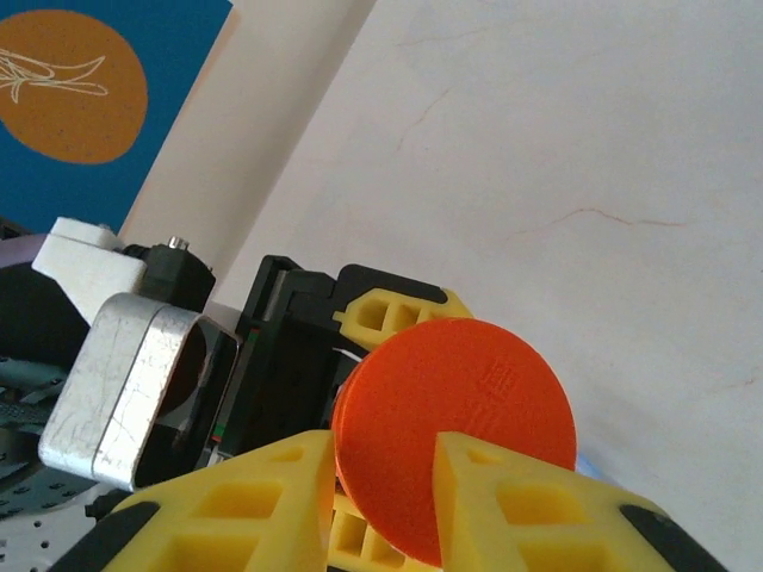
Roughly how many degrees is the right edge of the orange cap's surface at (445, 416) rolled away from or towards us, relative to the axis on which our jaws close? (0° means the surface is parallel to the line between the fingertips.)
8 degrees away.
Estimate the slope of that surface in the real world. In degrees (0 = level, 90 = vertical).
45 degrees.
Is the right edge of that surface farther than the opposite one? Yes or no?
Yes.
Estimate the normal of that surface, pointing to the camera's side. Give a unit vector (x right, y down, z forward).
(0.13, -0.28, -0.95)
